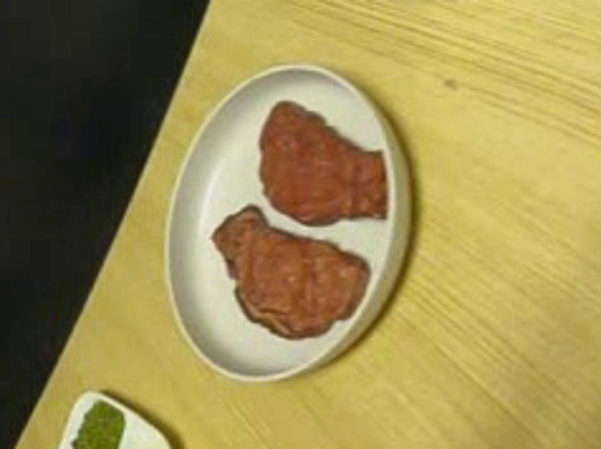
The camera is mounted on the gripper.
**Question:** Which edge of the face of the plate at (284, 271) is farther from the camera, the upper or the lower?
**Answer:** upper

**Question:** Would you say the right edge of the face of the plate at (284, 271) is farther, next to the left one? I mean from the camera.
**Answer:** no

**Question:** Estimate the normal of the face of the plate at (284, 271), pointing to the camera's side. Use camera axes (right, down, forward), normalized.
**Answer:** x=-0.71, y=-0.15, z=-0.69

